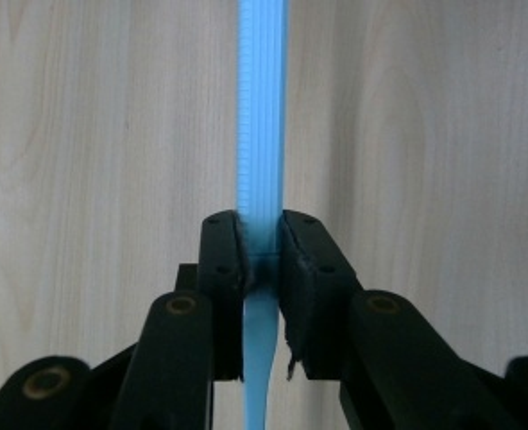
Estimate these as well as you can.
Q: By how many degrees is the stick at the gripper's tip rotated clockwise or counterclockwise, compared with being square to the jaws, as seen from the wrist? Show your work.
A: Ends: upper column 261, row 0; lower column 260, row 429
Axis, lower to upper (right, down, forward): x=0.01, y=-0.98, z=-0.19
Fingers: x=-0.09, y=-0.30, z=0.95
Result: Counterclockwise by 1 degree.
